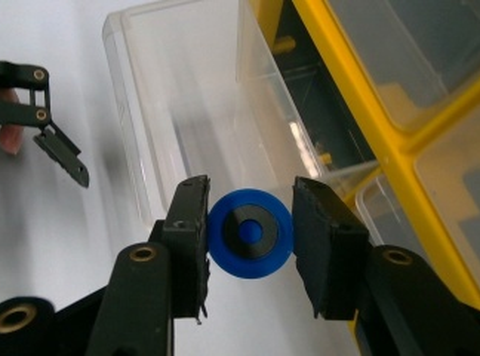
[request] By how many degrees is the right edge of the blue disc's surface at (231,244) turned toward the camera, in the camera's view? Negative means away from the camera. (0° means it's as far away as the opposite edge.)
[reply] -2
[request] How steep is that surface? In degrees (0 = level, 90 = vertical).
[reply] 7 degrees
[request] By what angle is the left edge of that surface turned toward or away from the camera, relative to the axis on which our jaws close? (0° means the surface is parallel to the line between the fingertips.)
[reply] 0 degrees
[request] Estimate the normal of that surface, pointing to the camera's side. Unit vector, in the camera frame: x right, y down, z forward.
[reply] (0.07, -0.27, -0.96)
